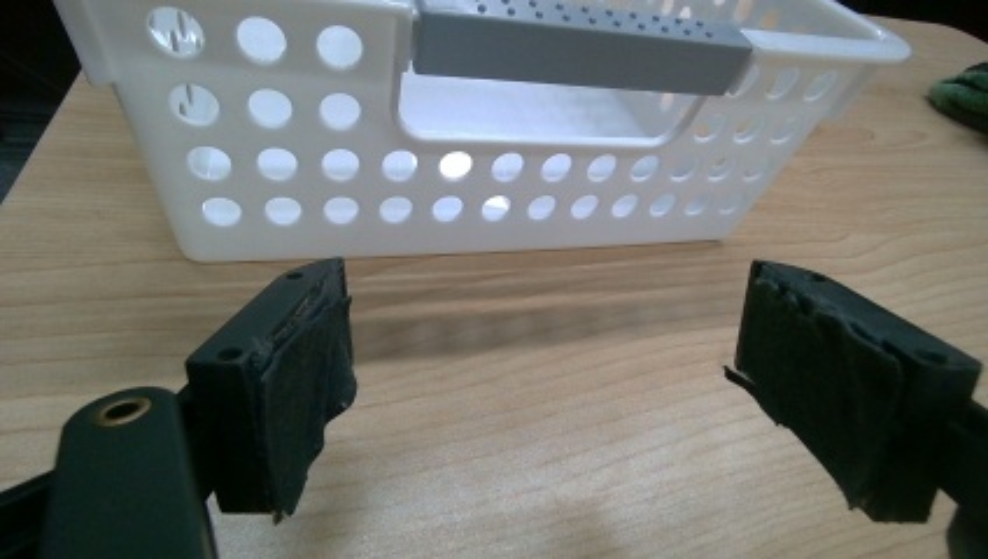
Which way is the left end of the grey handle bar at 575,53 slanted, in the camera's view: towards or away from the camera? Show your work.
Ends: left 413,47; right 750,60
Axis, right to left (right, down, forward): (-0.97, 0.07, -0.23)
Result: towards the camera

